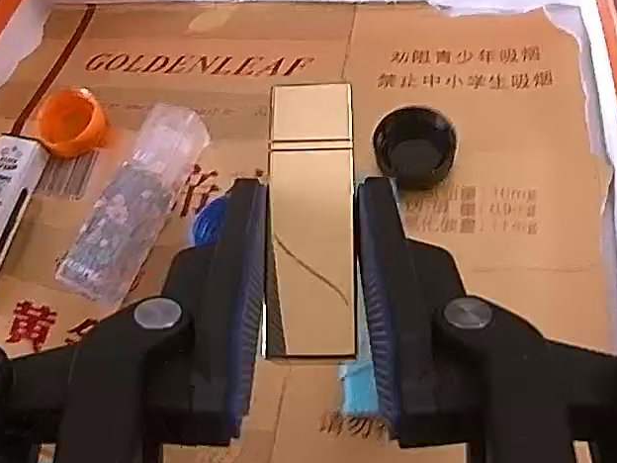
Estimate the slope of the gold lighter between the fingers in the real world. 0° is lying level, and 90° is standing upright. 12°
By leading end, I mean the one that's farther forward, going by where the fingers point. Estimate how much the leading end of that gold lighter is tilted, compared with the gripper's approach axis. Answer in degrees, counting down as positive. -41
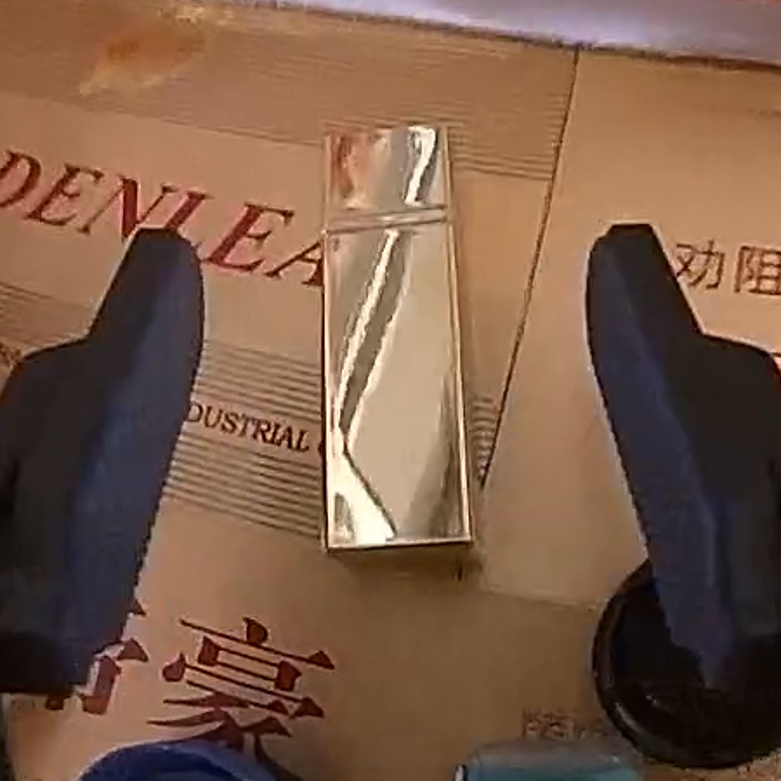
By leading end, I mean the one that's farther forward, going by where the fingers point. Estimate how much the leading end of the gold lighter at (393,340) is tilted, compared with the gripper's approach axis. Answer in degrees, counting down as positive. -35
